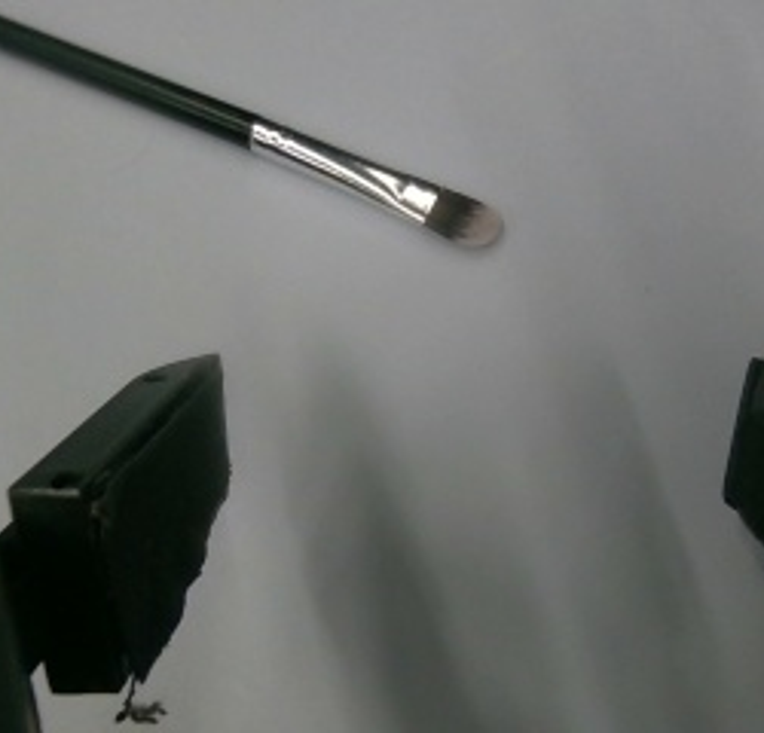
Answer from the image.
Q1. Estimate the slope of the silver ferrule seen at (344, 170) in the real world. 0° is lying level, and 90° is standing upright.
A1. 2°.

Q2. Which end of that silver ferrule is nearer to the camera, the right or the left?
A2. Right.

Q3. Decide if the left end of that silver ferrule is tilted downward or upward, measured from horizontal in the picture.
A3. Up.

